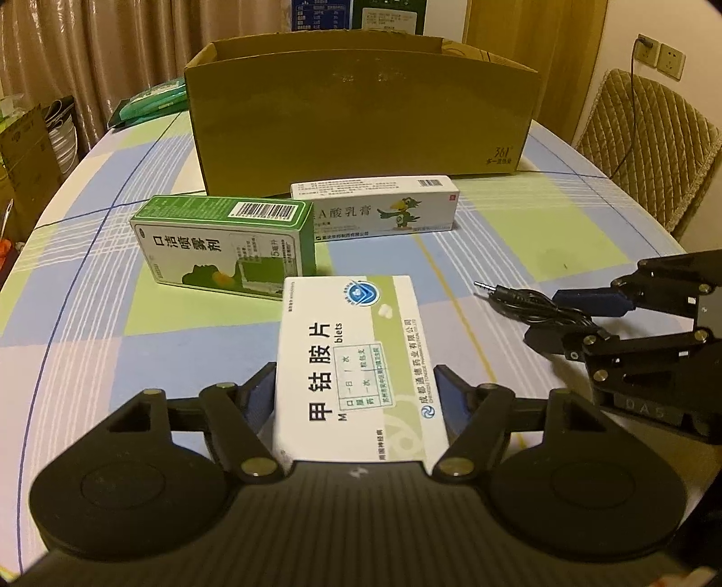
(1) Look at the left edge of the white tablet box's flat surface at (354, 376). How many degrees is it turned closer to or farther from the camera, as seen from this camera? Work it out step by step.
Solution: Normal (right, down, forward): (0.04, -0.69, -0.73)
Result: Closer to the camera by 2 deg
